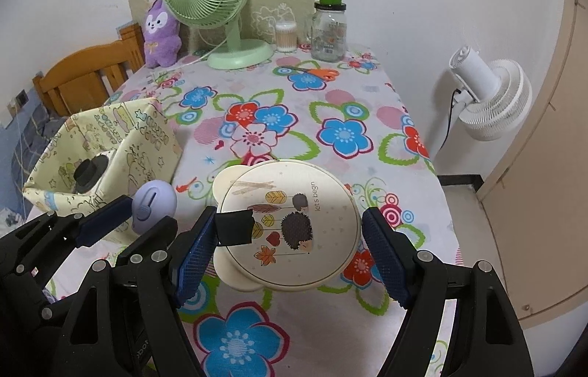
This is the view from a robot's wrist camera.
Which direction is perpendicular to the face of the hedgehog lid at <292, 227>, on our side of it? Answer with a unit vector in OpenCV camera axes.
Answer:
[0.12, -0.50, -0.86]
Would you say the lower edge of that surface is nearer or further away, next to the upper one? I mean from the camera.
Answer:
nearer
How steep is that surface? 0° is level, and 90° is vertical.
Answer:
9 degrees
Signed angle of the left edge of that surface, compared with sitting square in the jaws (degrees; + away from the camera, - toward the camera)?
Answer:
-6
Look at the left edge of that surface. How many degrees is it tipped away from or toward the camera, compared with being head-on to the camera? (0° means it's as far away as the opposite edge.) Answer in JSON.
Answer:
{"direction": "toward", "degrees": 7}
